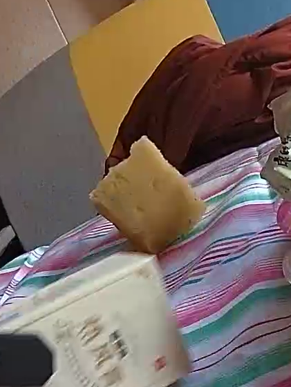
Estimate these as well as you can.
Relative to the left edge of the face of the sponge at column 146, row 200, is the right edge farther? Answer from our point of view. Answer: Yes
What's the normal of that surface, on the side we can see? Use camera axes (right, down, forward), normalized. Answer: (0.40, 0.02, -0.92)
